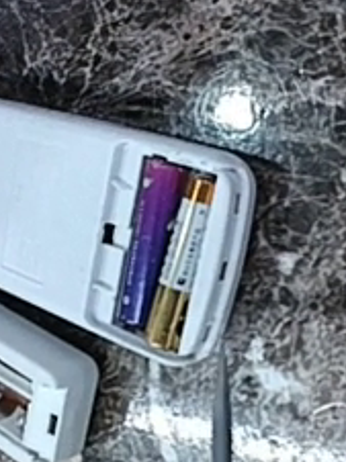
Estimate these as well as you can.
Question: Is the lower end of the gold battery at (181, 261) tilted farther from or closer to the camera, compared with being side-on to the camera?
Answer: farther

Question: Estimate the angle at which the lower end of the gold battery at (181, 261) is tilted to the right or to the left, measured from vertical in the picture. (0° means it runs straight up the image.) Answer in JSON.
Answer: {"direction": "left", "degrees": 15}

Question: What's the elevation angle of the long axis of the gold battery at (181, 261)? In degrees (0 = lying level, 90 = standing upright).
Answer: 1 deg

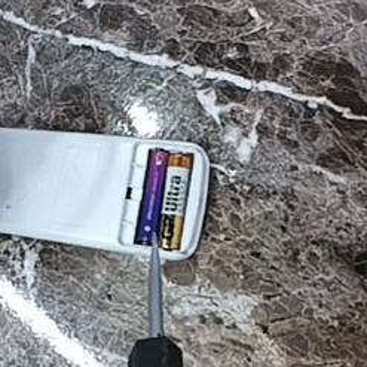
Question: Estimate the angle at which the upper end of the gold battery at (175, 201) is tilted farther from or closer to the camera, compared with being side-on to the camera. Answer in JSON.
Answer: {"direction": "farther", "degrees": 6}

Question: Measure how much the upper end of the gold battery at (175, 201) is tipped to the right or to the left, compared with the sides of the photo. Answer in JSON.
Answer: {"direction": "right", "degrees": 7}

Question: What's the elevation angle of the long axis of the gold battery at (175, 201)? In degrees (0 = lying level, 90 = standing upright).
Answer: 4 deg

